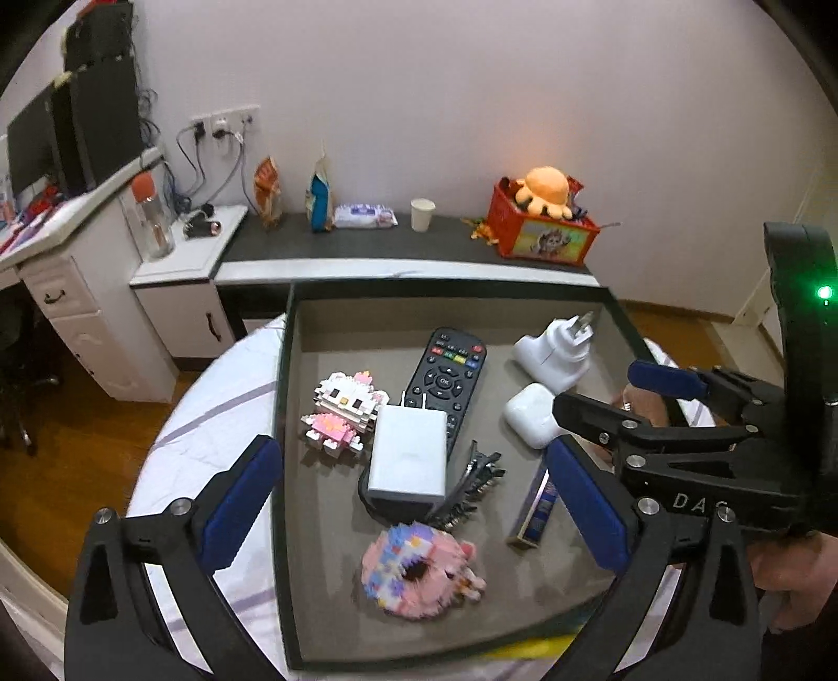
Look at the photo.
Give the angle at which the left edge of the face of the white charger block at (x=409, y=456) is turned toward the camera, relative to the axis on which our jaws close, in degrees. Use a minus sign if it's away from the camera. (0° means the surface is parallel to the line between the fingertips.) 6
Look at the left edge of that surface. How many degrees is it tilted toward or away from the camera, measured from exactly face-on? 7° toward.
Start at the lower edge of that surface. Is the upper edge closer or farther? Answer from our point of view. Farther.
